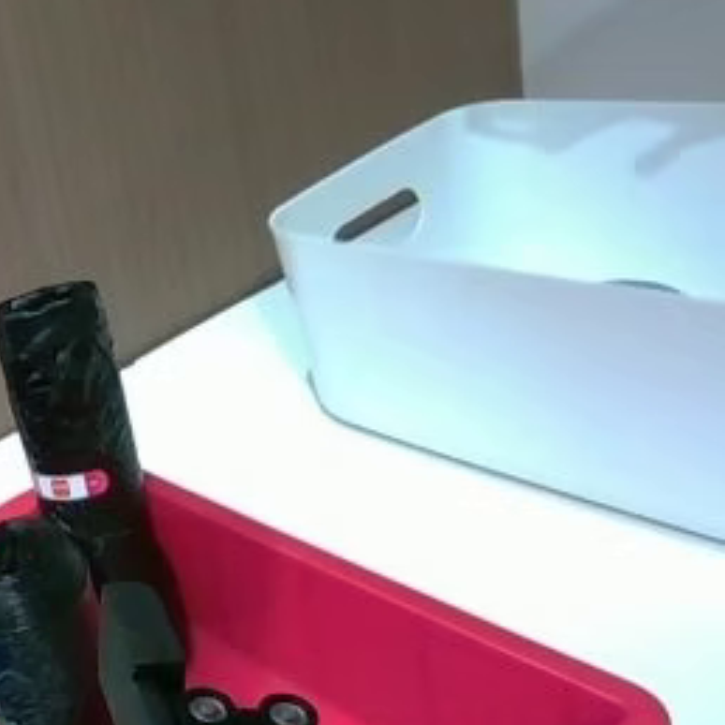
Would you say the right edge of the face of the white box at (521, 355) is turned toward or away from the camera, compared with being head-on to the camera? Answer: toward
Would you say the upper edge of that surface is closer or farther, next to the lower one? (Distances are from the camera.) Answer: closer
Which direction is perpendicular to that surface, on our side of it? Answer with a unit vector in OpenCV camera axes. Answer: x=-0.60, y=0.50, z=-0.63
